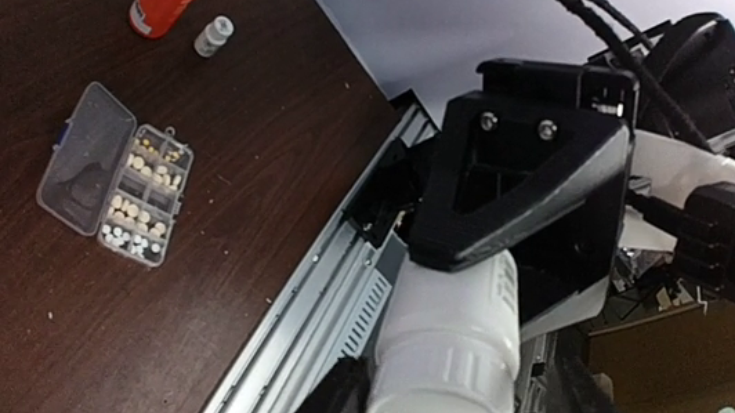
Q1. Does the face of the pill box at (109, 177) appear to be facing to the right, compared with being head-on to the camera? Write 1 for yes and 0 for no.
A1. 1

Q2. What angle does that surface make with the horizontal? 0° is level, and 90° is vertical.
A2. 1°

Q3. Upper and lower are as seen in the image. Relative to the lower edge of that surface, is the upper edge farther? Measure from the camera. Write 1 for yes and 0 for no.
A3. 1

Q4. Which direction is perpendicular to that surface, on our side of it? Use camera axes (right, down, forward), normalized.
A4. (0.68, -0.31, -0.66)

